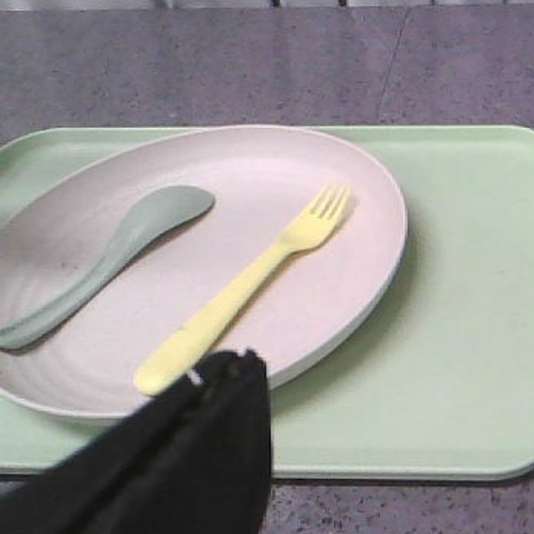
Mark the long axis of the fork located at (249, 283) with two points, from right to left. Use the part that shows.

(348, 188) and (139, 389)

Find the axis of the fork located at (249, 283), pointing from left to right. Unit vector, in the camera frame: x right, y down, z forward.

x=0.62, y=-0.62, z=0.48

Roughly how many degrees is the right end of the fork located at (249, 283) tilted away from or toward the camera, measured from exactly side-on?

28 degrees away

